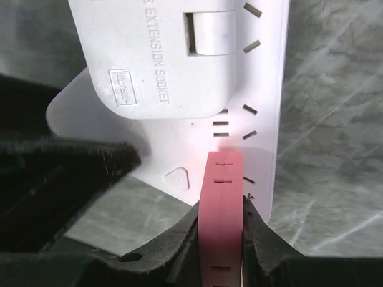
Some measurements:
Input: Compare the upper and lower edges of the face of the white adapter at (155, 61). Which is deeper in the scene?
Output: the lower edge
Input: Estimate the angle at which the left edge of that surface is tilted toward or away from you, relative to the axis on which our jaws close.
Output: 0°
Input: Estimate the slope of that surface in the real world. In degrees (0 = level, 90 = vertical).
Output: 12°
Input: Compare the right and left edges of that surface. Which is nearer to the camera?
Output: the right edge
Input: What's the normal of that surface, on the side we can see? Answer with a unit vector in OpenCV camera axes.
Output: (-0.14, 0.47, -0.87)
